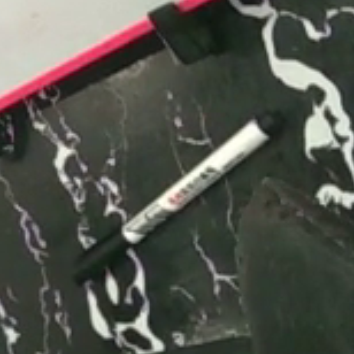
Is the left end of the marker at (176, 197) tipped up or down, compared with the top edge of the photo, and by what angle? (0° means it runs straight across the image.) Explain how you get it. Ends: left (73, 278); right (280, 114)
Result: down by 38°
